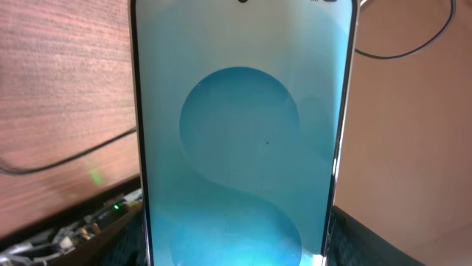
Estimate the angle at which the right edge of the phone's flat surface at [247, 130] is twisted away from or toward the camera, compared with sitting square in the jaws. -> 0°
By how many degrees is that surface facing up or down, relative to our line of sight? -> down by 12°
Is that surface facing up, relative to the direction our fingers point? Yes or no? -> yes
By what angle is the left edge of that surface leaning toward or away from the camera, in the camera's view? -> toward the camera by 2°
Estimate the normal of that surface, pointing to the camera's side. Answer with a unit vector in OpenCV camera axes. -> x=0.00, y=0.22, z=-0.97
